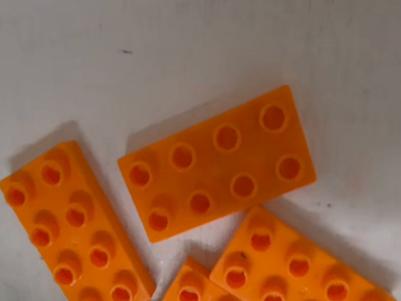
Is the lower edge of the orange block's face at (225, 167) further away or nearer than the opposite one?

Further away

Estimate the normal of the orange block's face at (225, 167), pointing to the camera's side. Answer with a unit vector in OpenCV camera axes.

(-0.07, 0.12, -0.99)

